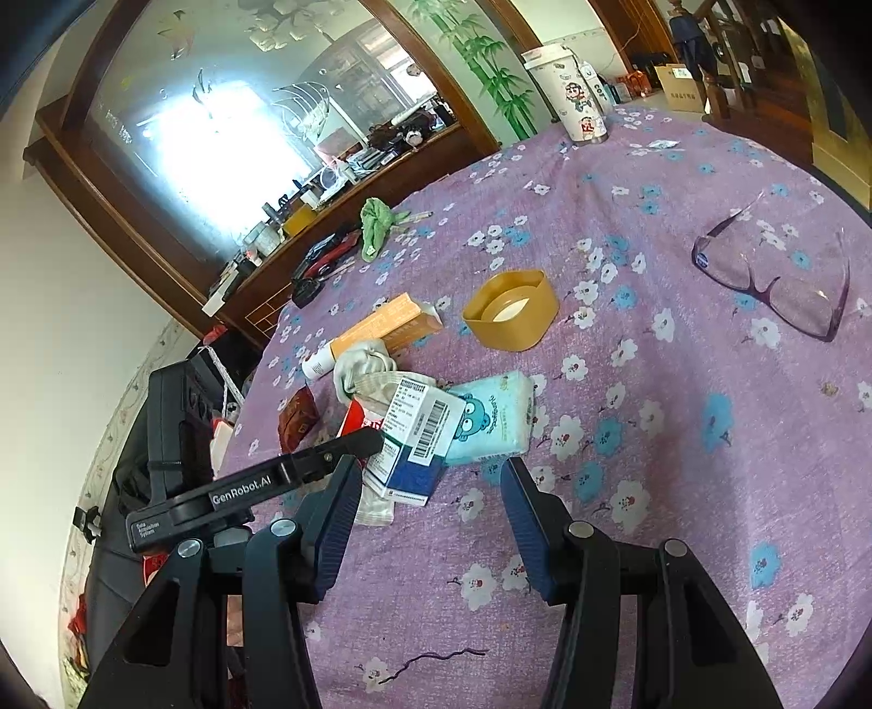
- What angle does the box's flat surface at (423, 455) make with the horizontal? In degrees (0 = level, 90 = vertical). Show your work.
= Normal (right, down, forward): (0.43, 0.14, -0.89)
Up: (-0.55, -0.60, -0.59)
Result: 78 deg
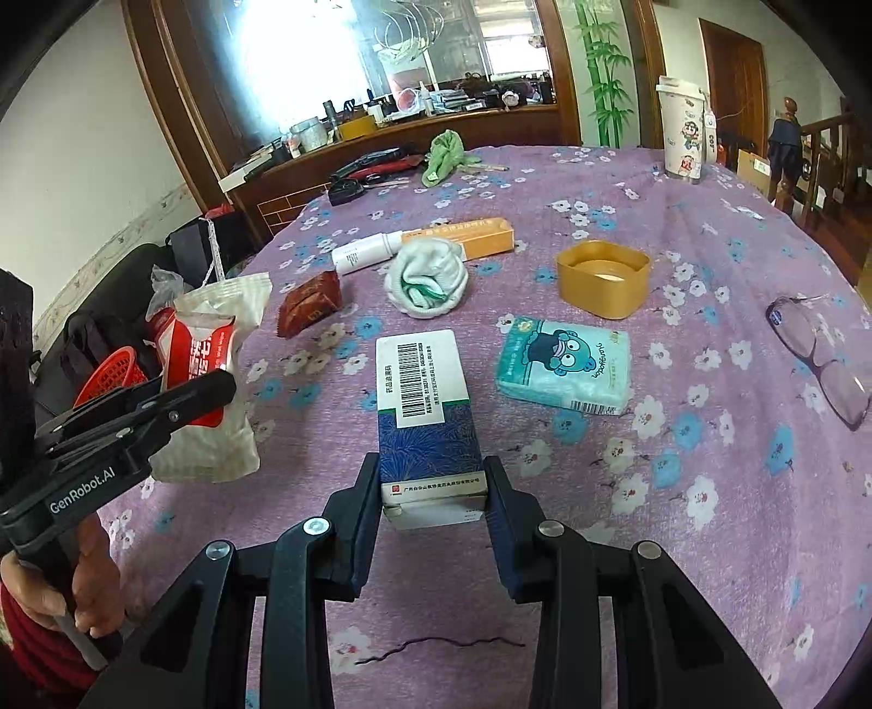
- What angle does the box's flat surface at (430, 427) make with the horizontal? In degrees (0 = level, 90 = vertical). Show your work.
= Normal (right, down, forward): (-0.05, -0.66, -0.75)
Up: (-0.23, -0.68, -0.69)
Result: 11 deg
